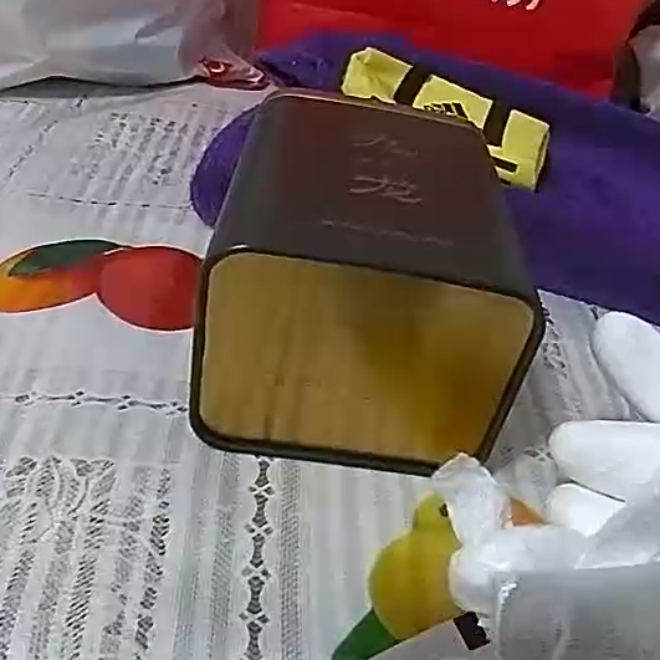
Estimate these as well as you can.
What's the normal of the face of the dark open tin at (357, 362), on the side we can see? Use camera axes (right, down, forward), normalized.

[-0.03, 0.58, -0.81]

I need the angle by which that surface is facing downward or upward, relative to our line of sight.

Down by 38 degrees.

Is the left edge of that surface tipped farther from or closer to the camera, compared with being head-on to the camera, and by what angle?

Farther by 1 degree.

